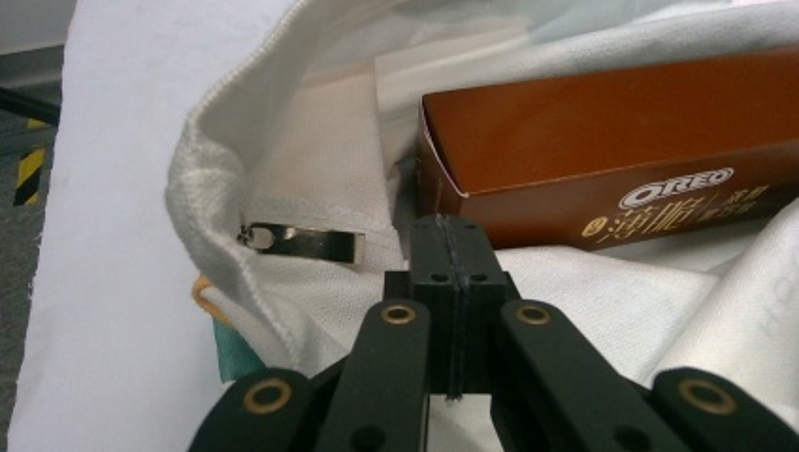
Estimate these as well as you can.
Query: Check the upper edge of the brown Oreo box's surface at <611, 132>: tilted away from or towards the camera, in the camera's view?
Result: away from the camera
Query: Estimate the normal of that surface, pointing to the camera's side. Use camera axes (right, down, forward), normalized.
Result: x=0.03, y=-0.55, z=-0.84
